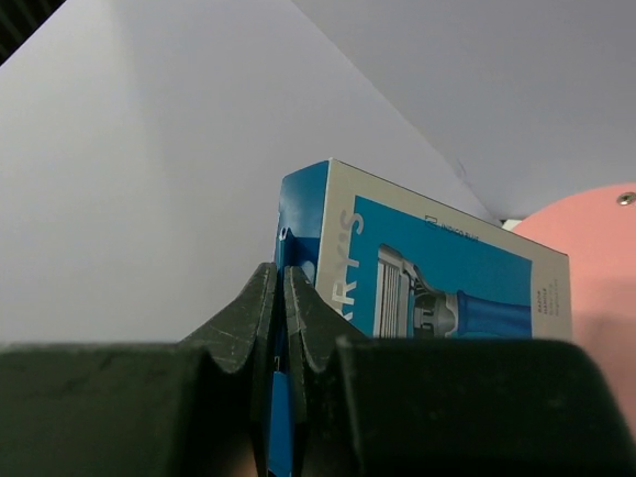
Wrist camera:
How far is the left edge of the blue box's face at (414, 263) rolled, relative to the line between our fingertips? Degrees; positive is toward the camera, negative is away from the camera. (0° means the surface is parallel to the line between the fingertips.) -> 35
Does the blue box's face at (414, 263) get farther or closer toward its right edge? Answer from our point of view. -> farther
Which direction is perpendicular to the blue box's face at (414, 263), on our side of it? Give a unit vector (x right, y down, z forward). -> (0.65, -0.04, -0.76)
